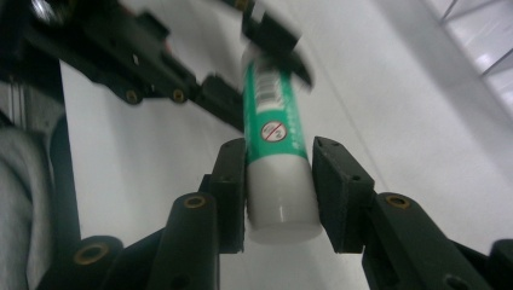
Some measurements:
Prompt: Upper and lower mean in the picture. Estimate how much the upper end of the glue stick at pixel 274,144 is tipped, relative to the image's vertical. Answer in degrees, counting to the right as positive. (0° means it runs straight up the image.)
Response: -7

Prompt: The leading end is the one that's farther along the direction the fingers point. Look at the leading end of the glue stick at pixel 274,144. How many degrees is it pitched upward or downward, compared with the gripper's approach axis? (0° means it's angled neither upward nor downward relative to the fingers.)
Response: 49 degrees upward

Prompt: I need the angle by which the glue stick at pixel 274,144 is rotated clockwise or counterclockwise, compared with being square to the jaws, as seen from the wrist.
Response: 7 degrees counterclockwise

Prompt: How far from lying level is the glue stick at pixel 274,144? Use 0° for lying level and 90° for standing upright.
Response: 7 degrees

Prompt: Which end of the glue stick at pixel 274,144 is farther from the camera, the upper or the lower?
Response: the upper end

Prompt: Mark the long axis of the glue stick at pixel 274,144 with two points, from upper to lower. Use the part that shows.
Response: 261,46 and 286,243

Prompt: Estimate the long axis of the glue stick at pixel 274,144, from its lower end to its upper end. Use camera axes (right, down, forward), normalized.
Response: x=-0.09, y=-0.92, z=0.39

